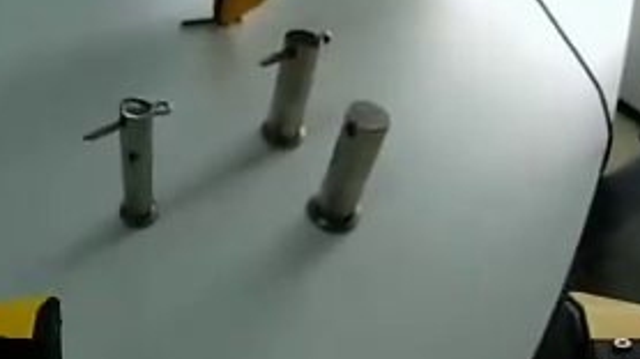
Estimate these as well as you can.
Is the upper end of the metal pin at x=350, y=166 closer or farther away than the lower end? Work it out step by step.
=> Ends: upper x=373, y=103; lower x=325, y=229
Axis, lower to upper (right, down, forward): [0.22, -0.68, -0.70]
Result: Closer
